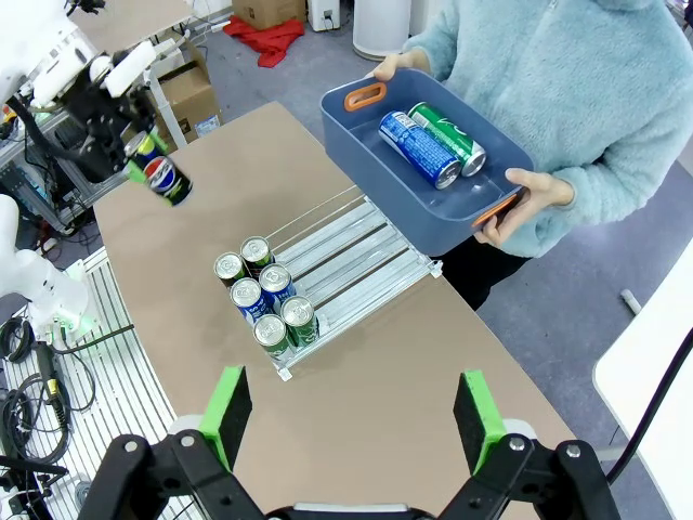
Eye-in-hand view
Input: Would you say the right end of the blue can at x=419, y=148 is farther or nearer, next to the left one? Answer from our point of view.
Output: Nearer.
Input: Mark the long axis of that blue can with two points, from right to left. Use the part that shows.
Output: x=453, y=180 and x=384, y=116
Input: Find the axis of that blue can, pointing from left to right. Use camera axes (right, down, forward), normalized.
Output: x=0.57, y=0.73, z=-0.38
